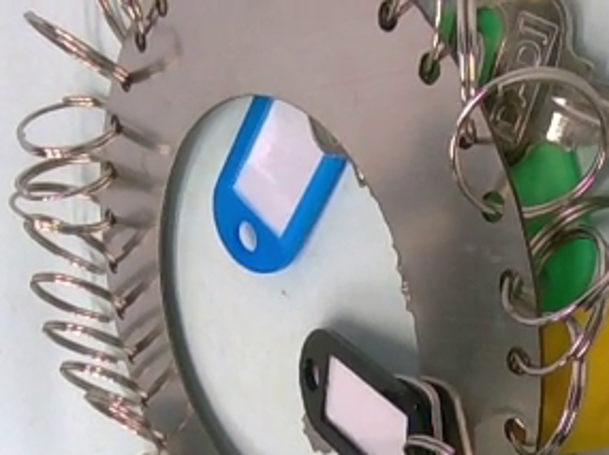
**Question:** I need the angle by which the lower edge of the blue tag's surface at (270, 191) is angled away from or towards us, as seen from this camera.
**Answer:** 3° away.

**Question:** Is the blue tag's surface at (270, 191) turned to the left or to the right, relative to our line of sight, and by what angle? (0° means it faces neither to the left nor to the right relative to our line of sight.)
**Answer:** 47° left.

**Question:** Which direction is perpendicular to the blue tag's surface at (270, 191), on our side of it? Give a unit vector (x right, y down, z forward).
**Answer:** [-0.71, 0.06, -0.70]

